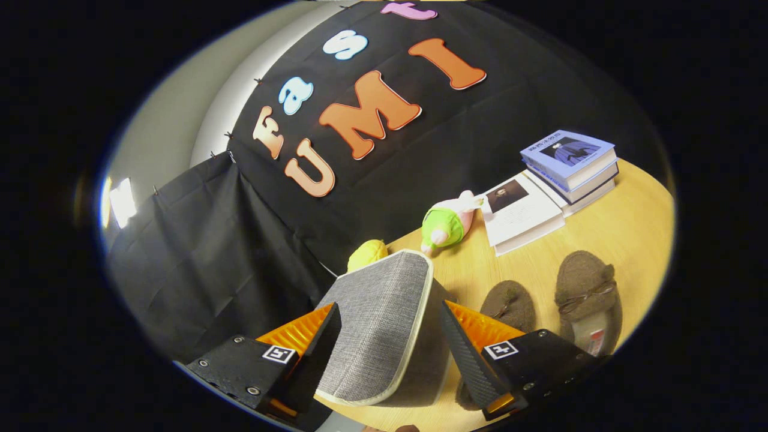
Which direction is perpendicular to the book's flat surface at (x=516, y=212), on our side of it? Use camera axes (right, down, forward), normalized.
x=-0.66, y=-0.72, z=-0.21
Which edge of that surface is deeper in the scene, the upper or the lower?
the upper edge
